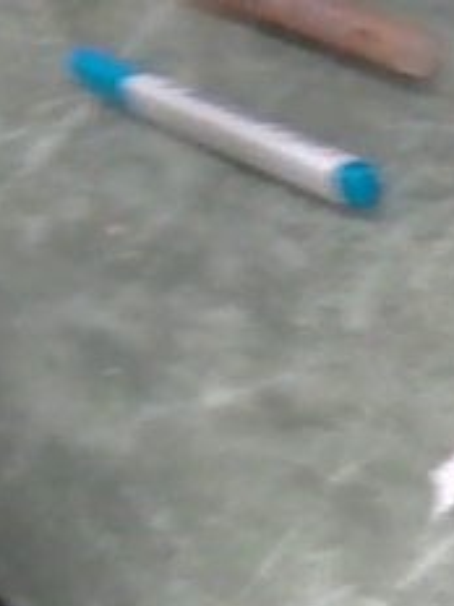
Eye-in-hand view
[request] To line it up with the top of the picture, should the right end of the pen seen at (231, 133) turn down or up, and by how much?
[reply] Turn it 23° up.
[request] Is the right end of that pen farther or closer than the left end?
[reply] Closer.
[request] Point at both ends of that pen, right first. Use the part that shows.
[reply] (379, 196) and (68, 64)
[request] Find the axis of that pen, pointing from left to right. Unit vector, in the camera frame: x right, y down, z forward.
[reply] [0.65, 0.32, -0.69]
